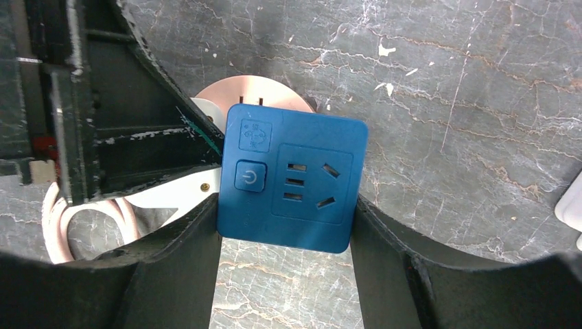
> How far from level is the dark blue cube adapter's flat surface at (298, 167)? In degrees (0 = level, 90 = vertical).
6 degrees
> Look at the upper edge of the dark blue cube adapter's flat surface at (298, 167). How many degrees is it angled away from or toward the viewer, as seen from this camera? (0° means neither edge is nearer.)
toward the viewer by 9 degrees
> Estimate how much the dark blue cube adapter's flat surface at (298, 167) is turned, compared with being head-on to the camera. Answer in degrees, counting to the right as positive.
-1
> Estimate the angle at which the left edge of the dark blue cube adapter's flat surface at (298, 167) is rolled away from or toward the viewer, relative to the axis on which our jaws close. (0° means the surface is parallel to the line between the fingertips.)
away from the viewer by 2 degrees
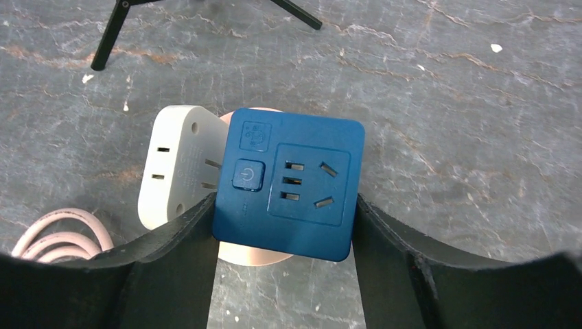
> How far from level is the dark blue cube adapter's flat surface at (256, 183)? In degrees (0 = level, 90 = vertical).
2 degrees
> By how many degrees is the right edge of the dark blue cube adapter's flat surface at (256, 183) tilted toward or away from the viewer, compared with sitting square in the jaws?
toward the viewer by 6 degrees
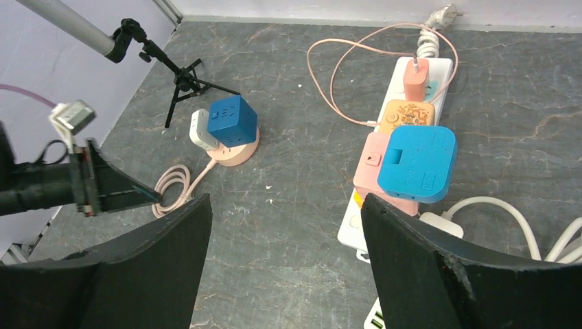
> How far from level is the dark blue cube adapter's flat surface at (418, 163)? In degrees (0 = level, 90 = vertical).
9 degrees
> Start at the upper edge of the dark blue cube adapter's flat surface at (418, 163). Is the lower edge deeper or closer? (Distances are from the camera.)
closer
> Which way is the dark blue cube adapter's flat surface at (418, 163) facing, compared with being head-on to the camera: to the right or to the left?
to the left
